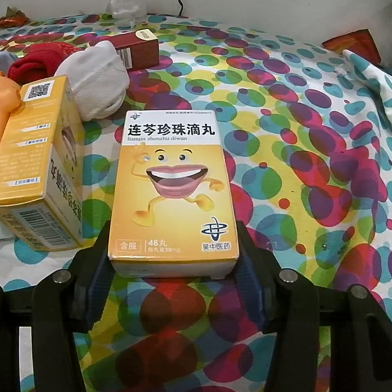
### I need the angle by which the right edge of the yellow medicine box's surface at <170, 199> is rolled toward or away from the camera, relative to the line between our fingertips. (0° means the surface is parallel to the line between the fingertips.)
toward the camera by 1°

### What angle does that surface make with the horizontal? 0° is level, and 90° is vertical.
1°

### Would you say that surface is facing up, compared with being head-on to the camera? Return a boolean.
true

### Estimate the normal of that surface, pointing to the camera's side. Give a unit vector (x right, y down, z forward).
x=0.06, y=-0.50, z=-0.87

